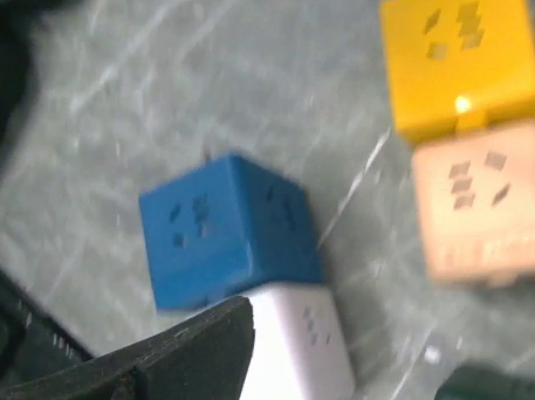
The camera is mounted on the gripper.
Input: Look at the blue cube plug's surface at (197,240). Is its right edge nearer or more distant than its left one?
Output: nearer
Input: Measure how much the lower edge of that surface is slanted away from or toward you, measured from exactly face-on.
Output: 11 degrees toward
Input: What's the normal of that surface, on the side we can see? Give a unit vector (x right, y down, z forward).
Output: [-0.55, -0.21, -0.81]
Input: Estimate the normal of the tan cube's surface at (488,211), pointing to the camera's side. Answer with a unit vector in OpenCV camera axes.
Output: [-0.52, -0.18, -0.83]
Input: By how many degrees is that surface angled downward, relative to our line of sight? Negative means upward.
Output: -10
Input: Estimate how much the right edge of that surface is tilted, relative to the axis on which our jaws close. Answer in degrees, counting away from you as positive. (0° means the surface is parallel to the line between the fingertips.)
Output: -15
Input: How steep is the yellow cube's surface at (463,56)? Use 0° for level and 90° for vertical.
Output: 7 degrees
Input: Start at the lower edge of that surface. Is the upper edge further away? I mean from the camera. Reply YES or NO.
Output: YES
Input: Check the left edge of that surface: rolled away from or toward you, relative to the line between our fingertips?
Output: away
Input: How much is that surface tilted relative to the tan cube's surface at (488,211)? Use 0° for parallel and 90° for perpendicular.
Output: 2 degrees
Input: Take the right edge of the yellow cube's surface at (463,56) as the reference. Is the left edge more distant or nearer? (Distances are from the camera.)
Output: more distant
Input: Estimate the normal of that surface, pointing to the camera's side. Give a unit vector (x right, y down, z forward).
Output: [-0.53, -0.21, -0.82]
